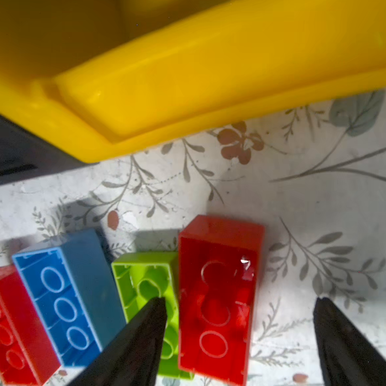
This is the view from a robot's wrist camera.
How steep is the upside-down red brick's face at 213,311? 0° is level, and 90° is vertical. 1 degree
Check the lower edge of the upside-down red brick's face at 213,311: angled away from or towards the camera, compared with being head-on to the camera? away from the camera
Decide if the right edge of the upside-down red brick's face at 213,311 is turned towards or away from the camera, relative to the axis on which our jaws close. towards the camera
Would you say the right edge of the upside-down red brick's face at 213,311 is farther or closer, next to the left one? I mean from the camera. closer
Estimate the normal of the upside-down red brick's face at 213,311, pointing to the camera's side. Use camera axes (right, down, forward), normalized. [-0.39, 0.28, -0.88]
